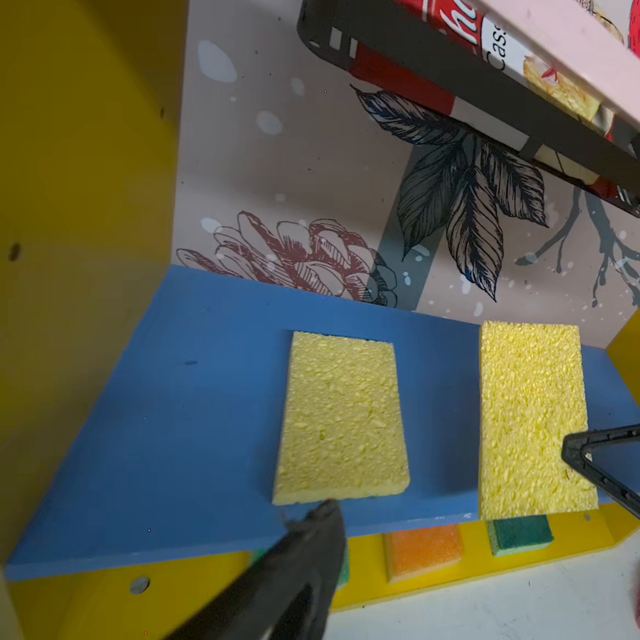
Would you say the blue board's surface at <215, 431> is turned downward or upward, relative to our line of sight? upward
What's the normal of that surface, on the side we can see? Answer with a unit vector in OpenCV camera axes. [0.19, -0.71, -0.67]
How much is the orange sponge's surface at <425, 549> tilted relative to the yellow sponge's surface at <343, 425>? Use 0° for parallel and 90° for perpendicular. 9 deg
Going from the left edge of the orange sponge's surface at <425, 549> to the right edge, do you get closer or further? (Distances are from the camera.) further
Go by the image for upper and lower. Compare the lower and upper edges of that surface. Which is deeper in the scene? the upper edge
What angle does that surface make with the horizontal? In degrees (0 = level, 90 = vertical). 9 deg
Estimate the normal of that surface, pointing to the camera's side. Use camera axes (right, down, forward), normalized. [0.18, -0.60, -0.78]
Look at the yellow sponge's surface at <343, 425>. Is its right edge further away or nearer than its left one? further away
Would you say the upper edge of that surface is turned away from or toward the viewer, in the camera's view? away from the viewer
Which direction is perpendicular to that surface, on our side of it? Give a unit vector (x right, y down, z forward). [0.20, -0.71, -0.67]
